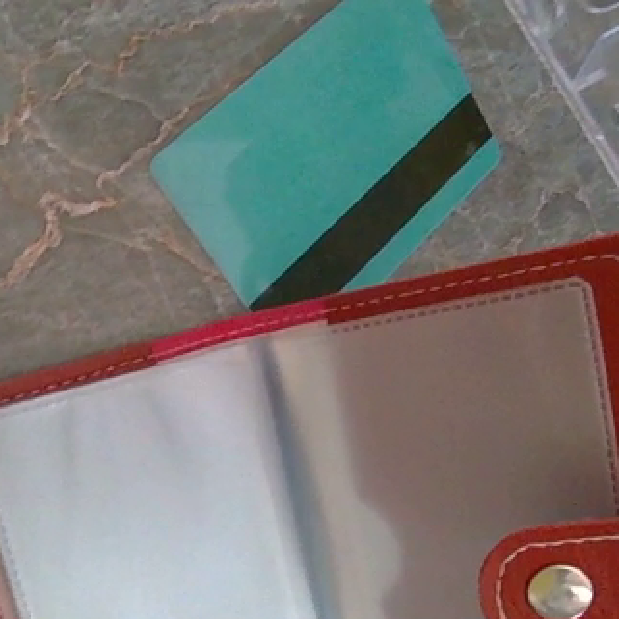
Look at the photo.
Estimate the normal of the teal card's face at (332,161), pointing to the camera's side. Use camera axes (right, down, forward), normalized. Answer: [0.57, -0.08, -0.82]
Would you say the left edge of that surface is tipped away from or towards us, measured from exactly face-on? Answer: Towards us
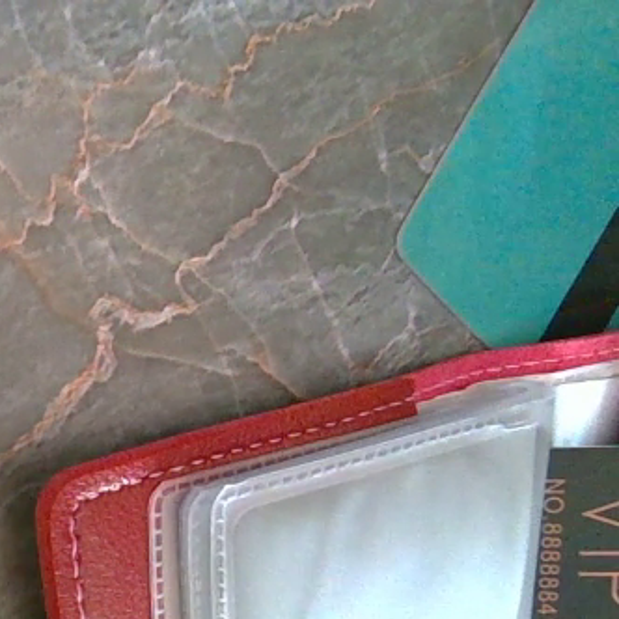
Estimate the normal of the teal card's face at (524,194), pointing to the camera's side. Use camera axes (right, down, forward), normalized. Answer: [0.68, 0.05, -0.74]
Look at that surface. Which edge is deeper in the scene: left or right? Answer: The right edge
